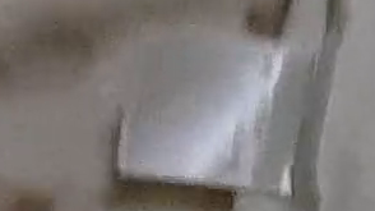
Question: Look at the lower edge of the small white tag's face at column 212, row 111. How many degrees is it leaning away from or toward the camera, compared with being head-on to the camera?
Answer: 17 degrees toward the camera

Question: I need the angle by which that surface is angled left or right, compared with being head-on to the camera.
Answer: 16 degrees left

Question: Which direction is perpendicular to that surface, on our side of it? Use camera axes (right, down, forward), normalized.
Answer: x=-0.30, y=-0.29, z=-0.91

